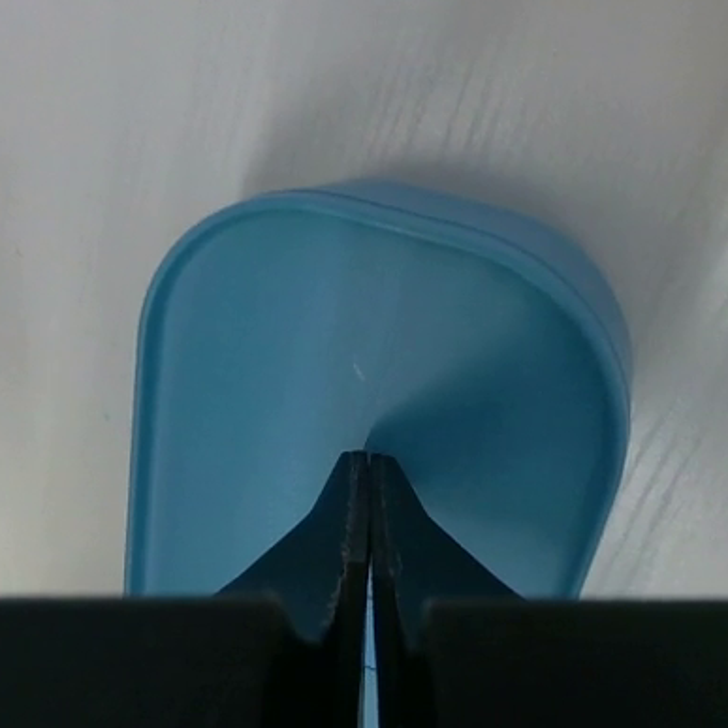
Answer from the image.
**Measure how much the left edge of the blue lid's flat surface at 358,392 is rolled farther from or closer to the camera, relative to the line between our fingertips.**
20 degrees farther from the camera.

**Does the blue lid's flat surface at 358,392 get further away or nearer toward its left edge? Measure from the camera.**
Further away.

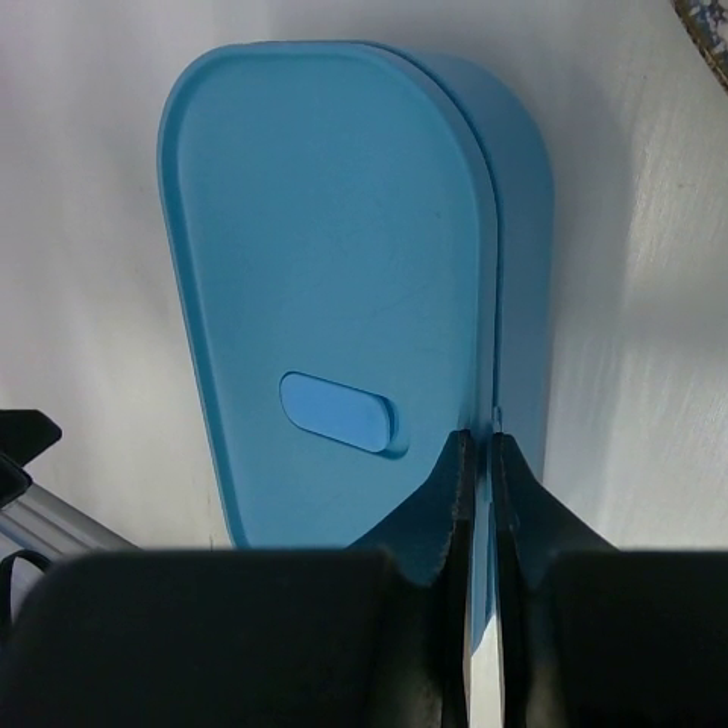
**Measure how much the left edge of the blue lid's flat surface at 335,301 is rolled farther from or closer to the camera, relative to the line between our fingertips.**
28 degrees farther from the camera.

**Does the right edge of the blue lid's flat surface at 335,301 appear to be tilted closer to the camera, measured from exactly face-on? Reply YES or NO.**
YES

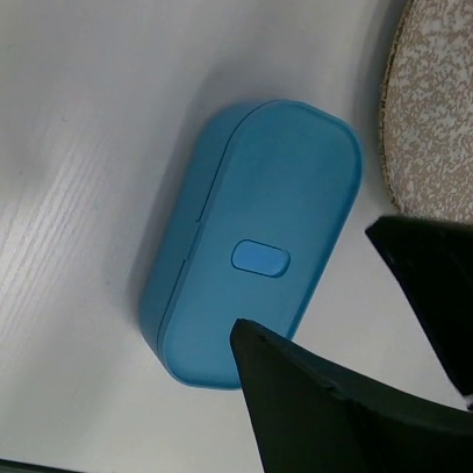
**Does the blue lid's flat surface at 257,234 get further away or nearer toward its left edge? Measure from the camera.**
Nearer.

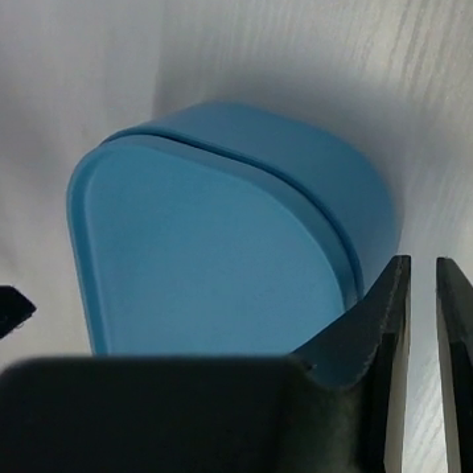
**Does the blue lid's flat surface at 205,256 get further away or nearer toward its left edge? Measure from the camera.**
Further away.

